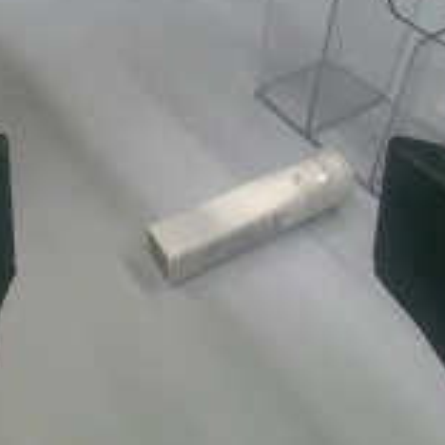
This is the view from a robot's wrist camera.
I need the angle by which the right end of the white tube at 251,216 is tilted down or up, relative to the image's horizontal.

up by 24°

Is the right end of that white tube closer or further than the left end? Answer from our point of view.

further

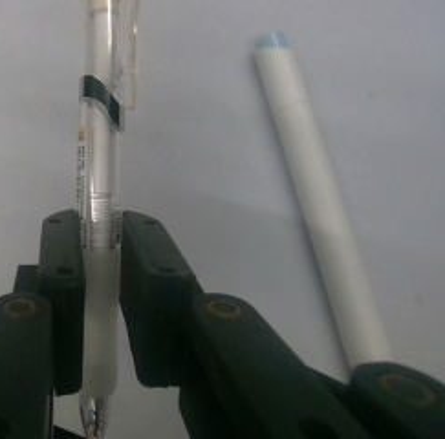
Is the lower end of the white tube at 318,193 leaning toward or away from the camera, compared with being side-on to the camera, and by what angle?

away by 4°

